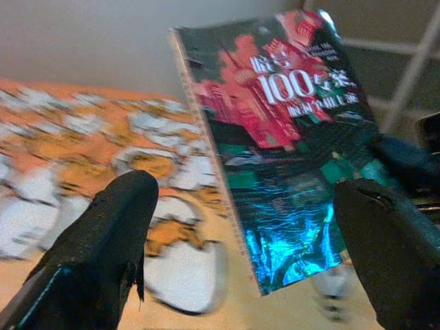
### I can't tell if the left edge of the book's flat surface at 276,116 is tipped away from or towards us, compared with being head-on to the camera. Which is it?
Towards.

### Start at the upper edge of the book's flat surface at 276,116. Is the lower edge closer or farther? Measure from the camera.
Closer.

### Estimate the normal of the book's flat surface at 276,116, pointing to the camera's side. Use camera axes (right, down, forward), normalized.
(0.19, -0.24, -0.95)

